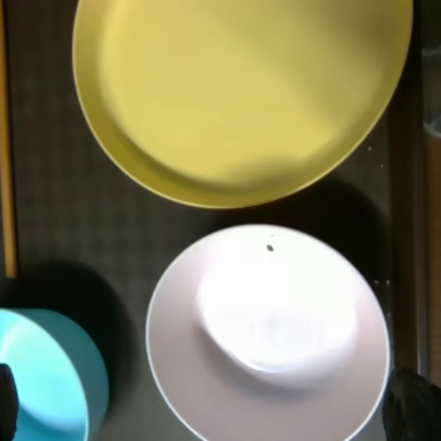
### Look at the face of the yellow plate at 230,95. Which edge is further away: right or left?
Left.

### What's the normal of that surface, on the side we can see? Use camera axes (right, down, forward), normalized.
x=-0.26, y=0.03, z=-0.96

